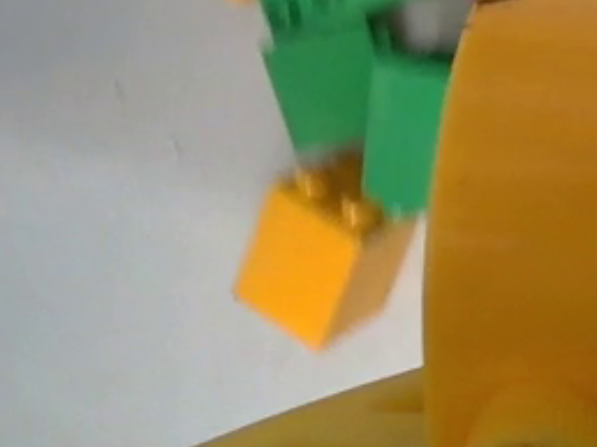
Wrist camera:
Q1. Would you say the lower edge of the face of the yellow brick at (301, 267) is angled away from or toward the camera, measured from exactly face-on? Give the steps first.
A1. Normal (right, down, forward): x=-0.60, y=0.26, z=-0.75
Result: away

